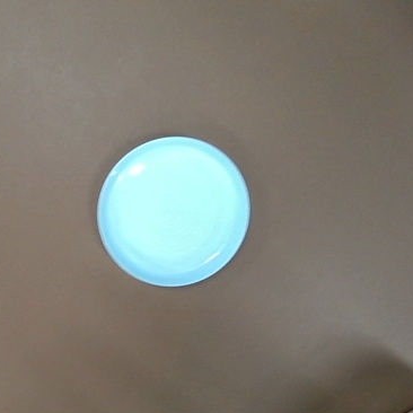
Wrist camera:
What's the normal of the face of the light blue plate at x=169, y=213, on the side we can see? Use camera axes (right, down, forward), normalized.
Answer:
[0.14, 0.03, -0.99]
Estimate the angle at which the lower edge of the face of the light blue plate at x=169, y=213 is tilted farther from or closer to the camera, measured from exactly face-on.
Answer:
2 deg farther.
